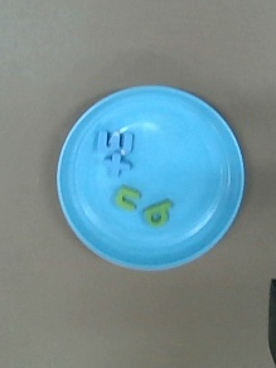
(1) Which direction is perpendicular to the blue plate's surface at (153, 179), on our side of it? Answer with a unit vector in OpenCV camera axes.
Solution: (0.01, 0.22, -0.98)
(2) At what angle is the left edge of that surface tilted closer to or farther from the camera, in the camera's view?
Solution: 3° closer.
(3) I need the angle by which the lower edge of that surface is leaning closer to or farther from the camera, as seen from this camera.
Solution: 12° farther.
